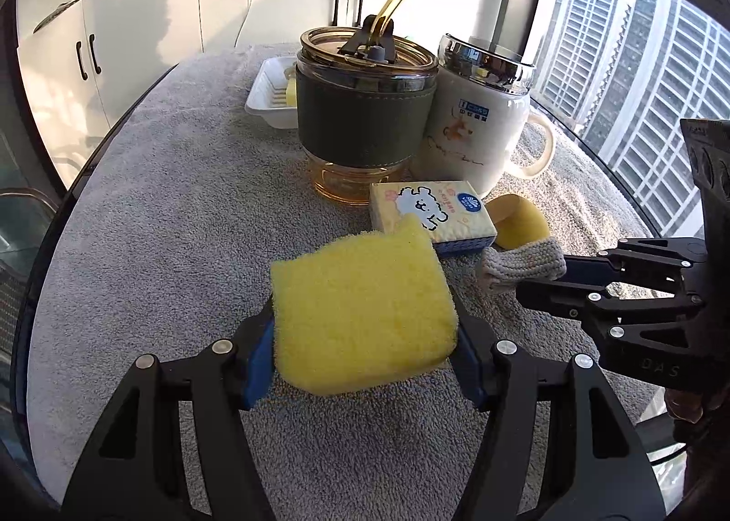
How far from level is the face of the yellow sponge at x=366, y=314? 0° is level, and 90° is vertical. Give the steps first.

Normal (right, down, forward): [0.07, -0.44, -0.90]
Up: [0.11, -0.55, -0.83]
Result: 8 deg

